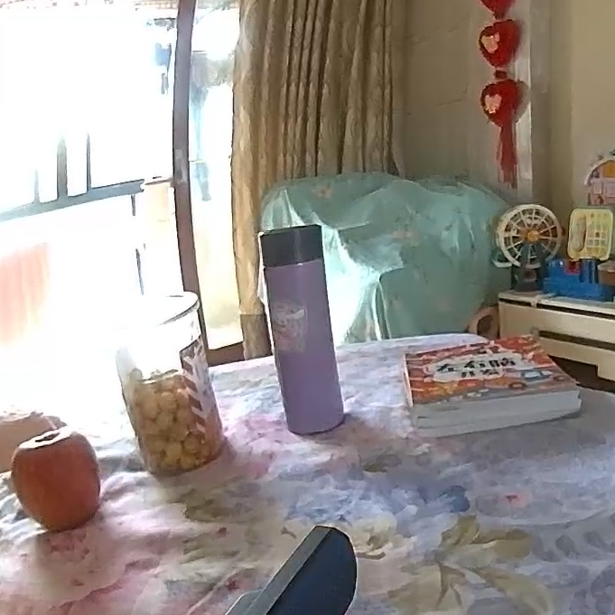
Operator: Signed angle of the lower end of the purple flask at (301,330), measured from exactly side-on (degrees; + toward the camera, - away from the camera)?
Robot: -10
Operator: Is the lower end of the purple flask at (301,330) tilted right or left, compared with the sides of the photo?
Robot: Right.
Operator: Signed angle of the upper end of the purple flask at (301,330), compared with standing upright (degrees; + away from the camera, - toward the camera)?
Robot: 4
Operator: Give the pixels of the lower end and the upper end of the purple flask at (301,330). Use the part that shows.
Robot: (321,434) and (288,226)
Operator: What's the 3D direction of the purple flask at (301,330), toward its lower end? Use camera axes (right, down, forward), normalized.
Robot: [0.16, 0.98, 0.12]
